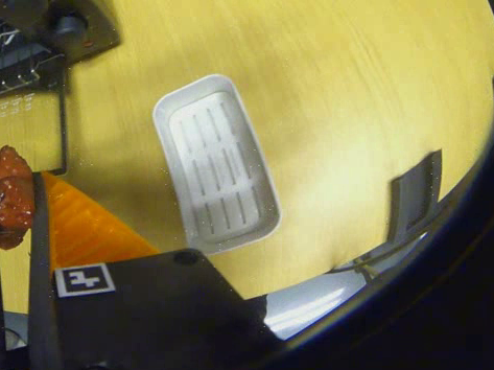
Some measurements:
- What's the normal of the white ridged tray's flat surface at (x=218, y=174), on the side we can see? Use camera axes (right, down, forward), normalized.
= (-0.05, 0.04, -1.00)
